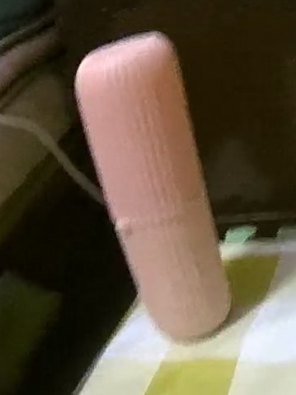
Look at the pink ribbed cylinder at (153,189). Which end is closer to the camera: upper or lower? the upper end
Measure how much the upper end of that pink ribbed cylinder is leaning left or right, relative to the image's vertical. 15° left
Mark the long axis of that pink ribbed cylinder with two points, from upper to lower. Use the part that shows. (118,40) and (199,337)
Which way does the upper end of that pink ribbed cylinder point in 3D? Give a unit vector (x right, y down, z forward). (-0.29, -0.88, -0.38)
